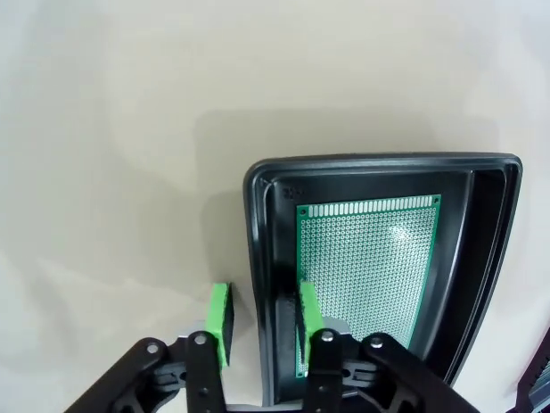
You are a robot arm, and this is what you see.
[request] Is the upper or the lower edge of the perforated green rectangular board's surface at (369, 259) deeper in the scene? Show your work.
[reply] Normal (right, down, forward): [0.14, 0.34, -0.93]
Result: Lower
